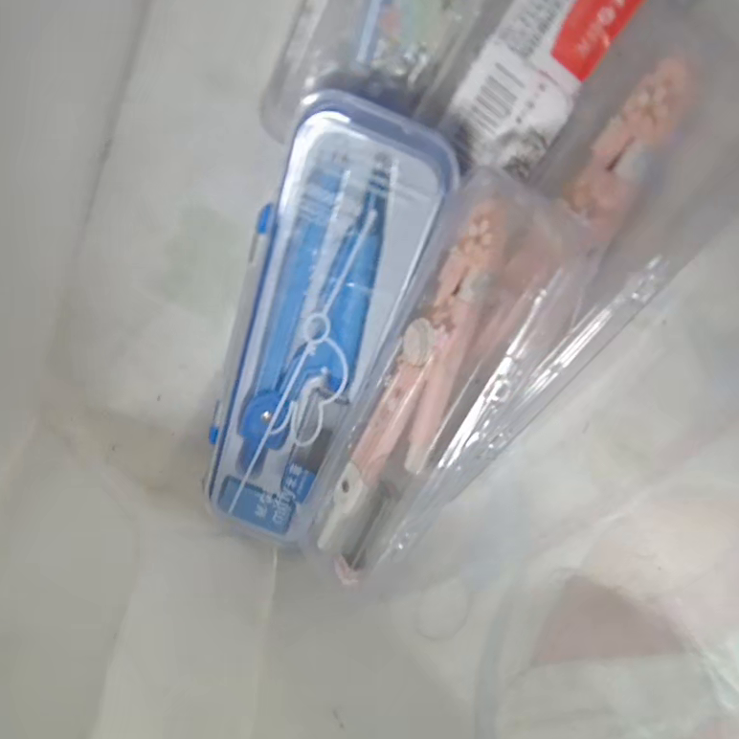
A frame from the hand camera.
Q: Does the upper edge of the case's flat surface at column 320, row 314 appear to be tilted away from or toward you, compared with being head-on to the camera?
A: Toward
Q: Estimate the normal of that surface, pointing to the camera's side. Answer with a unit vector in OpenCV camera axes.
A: (-0.12, 0.46, -0.88)
